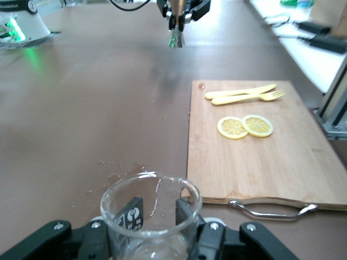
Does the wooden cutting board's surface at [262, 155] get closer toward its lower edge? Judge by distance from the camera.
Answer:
yes
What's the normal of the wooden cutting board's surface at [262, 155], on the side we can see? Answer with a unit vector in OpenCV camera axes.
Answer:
[-0.04, -0.74, -0.67]
